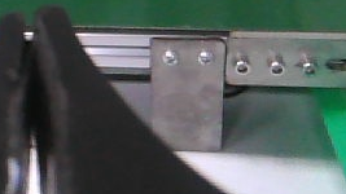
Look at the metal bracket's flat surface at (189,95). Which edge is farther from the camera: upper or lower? the lower edge
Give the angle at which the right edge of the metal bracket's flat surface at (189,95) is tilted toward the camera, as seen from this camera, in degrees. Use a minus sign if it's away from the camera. -3
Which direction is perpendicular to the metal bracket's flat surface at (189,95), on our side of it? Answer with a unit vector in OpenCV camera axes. x=0.02, y=0.68, z=-0.74
